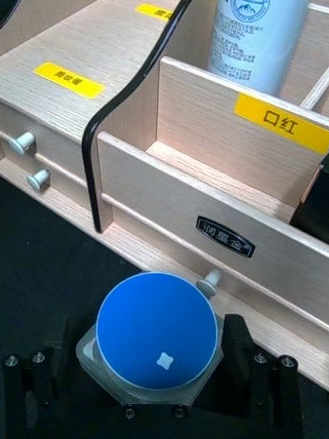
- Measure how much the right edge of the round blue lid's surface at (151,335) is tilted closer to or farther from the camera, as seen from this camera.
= 0 degrees
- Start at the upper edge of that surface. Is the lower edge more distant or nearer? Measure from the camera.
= nearer
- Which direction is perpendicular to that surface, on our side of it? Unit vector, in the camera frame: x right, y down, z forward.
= (0.03, -0.60, -0.80)
